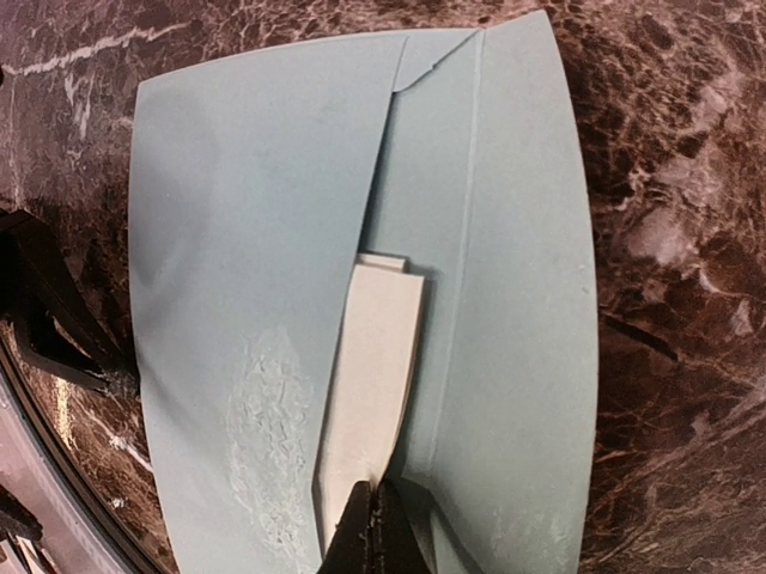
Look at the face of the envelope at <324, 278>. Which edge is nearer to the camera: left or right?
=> right
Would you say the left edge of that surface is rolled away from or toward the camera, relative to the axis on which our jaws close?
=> away
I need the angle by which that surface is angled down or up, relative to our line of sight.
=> down by 8 degrees
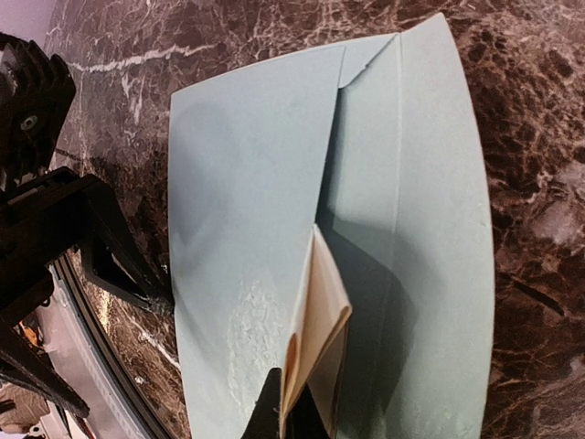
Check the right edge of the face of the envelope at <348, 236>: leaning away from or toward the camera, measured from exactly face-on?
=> toward
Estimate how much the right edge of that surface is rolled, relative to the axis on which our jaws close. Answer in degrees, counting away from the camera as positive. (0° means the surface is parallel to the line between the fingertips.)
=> -37
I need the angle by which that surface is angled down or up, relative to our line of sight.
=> down by 7 degrees
